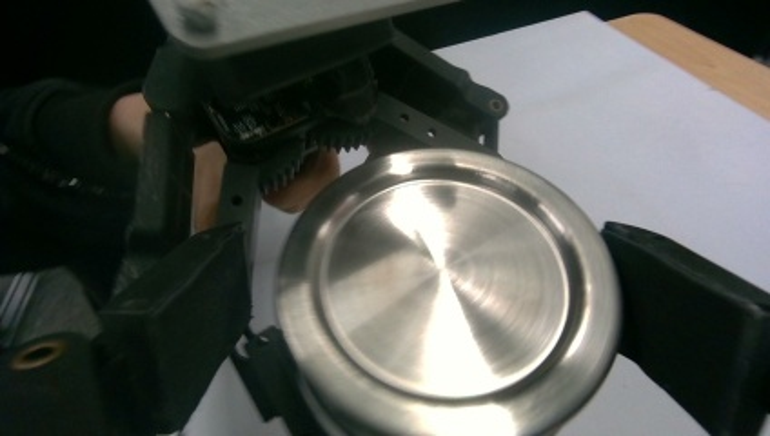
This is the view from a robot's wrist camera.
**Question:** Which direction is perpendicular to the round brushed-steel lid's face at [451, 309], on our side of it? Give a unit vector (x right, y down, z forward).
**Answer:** (0.01, -0.48, -0.88)

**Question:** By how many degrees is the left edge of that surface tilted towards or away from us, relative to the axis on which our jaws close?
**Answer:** 0°.

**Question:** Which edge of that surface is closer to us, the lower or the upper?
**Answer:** The lower edge.

